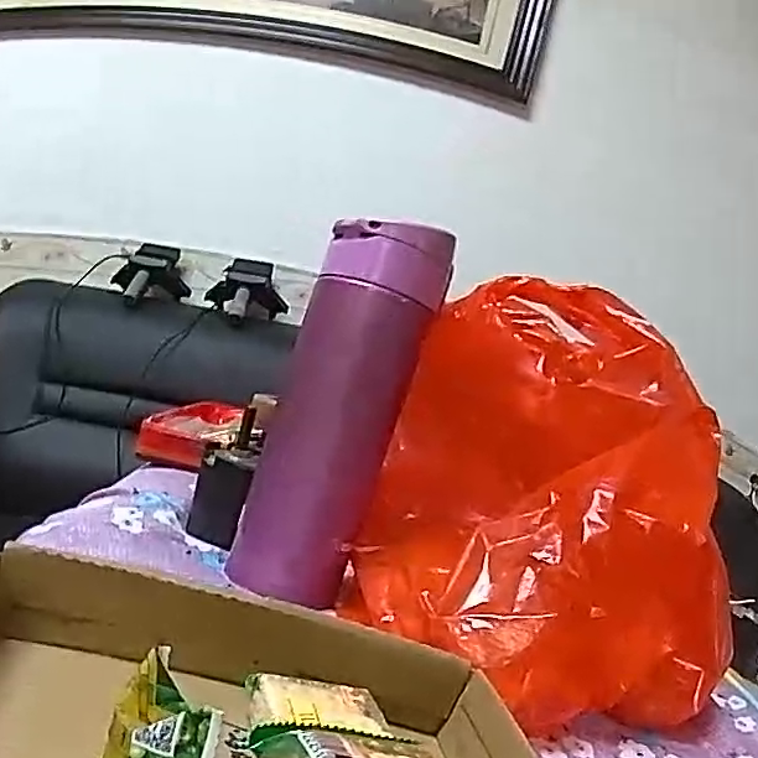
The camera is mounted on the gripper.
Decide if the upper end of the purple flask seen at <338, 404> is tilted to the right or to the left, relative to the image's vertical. to the right
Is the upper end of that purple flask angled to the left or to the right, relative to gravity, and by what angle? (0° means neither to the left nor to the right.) to the right by 1 degree
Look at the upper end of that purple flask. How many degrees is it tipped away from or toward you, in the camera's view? away from me by 2 degrees
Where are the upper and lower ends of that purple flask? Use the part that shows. <401, 215> and <274, 598>
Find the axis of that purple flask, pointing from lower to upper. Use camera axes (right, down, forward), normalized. (0.32, -0.94, 0.09)
